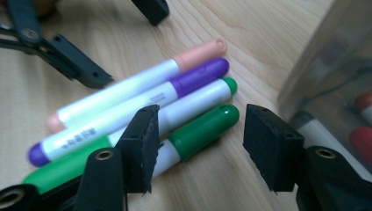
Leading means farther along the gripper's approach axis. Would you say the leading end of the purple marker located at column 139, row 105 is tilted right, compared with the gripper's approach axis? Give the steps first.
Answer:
Ends: right column 227, row 62; left column 29, row 159
Axis, left to right (right, down, forward): x=0.84, y=-0.45, z=0.30
Fingers: x=-0.01, y=-0.31, z=0.95
Result: yes
